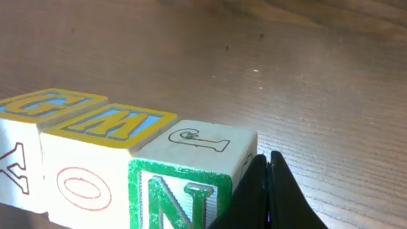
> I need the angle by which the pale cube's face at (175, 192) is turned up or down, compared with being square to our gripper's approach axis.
Up by 15°
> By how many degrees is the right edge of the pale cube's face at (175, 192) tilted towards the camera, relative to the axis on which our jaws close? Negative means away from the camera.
10
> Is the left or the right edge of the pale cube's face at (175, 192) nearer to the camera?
Right
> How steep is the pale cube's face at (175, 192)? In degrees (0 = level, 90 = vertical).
14°
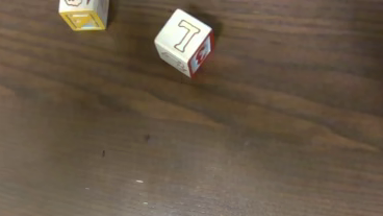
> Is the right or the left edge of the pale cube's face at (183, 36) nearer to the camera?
Right
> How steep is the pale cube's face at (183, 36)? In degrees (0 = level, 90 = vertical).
1°
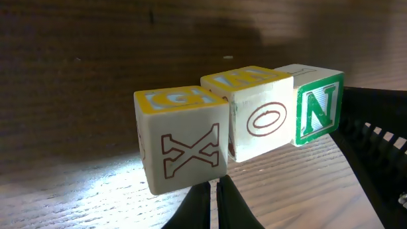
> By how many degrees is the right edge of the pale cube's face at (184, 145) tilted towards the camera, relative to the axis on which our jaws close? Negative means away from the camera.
-22
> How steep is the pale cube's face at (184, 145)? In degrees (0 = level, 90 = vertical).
3°
